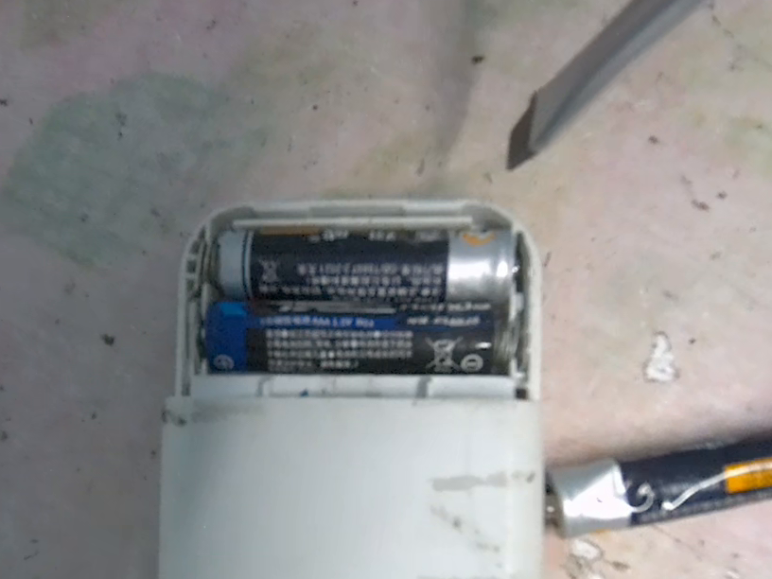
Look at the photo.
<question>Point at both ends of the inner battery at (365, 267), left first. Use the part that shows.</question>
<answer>(216, 267) and (517, 267)</answer>
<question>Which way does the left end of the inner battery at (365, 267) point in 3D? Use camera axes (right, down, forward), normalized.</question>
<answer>x=-1.00, y=-0.01, z=-0.01</answer>
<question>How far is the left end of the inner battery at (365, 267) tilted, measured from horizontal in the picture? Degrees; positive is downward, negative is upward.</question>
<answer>0</answer>
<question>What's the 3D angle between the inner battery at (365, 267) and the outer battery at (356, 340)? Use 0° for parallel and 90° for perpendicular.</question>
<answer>0 degrees</answer>
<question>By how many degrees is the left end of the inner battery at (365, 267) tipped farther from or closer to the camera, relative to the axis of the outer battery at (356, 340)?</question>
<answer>0 degrees</answer>
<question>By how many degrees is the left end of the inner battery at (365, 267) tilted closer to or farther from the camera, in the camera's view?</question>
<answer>1 degree farther</answer>
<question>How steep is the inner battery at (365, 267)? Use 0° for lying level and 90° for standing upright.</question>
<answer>4 degrees</answer>
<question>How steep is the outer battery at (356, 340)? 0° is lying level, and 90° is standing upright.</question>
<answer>4 degrees</answer>
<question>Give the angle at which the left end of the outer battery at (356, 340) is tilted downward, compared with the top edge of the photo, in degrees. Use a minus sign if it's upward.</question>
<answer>-1</answer>
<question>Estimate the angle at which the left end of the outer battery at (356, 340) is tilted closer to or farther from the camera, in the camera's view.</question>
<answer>2 degrees farther</answer>
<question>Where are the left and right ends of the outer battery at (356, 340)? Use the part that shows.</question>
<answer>(204, 338) and (510, 342)</answer>
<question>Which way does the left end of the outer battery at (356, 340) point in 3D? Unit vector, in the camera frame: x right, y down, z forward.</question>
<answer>x=-1.00, y=-0.01, z=0.00</answer>
